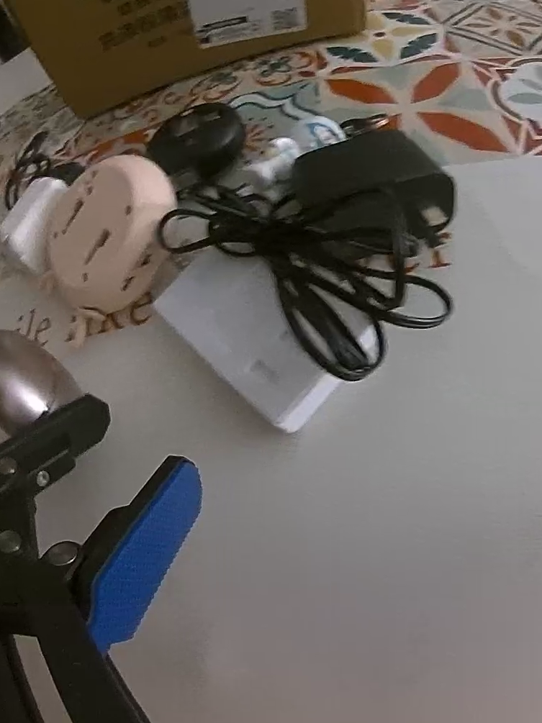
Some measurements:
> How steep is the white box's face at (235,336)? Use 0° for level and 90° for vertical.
3°
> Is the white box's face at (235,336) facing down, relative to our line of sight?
no
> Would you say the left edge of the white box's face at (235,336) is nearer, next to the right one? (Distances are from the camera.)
no
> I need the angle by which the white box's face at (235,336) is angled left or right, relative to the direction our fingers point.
10° left
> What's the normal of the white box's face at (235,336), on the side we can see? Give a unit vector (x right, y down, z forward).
[-0.35, -0.32, -0.88]
